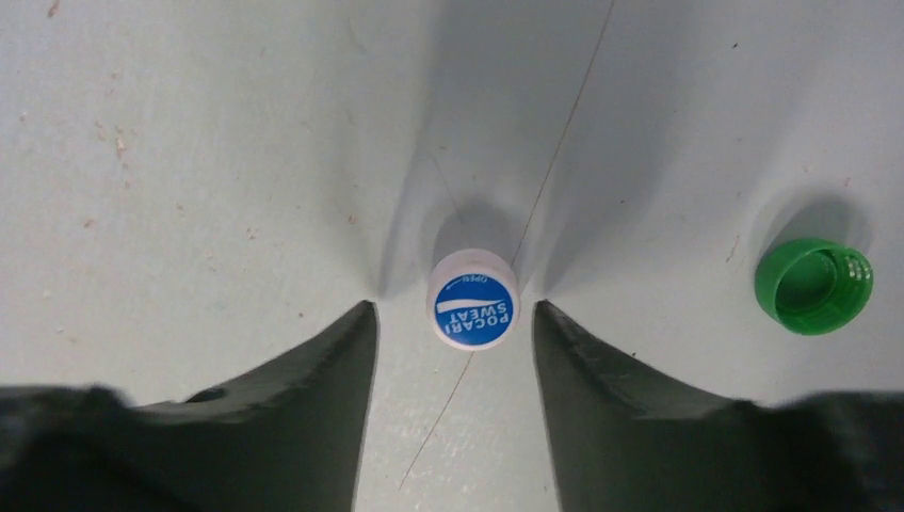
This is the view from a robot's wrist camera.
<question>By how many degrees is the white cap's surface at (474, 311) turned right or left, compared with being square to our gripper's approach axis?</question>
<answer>1° right</answer>
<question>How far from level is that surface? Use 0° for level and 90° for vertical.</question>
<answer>1°</answer>
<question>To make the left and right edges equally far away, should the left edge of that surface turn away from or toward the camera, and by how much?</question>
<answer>turn it 2° away from the camera</answer>
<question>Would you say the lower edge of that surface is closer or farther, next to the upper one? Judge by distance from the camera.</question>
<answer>farther</answer>
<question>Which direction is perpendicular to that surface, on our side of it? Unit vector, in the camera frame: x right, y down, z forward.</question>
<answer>x=-0.01, y=0.30, z=-0.95</answer>
